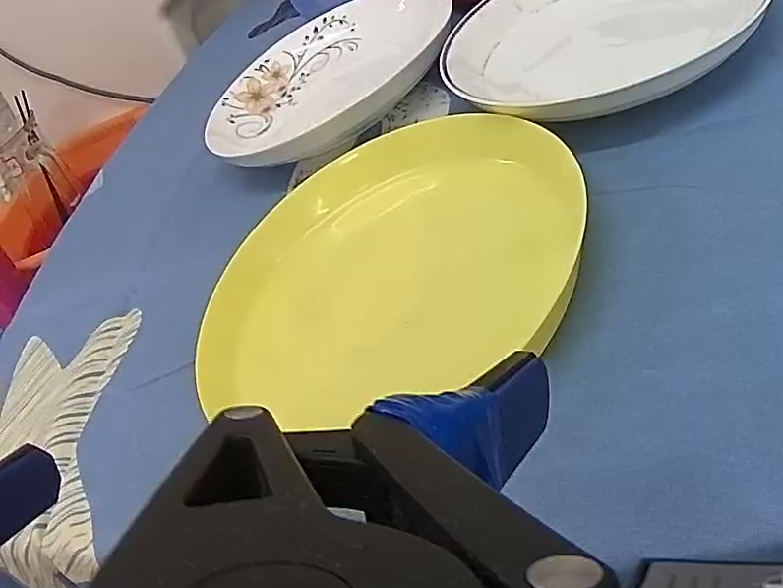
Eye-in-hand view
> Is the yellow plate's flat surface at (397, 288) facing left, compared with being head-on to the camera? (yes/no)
yes
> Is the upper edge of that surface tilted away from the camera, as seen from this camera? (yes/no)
yes
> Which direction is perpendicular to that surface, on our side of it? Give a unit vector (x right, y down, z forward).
x=-0.49, y=-0.64, z=-0.59
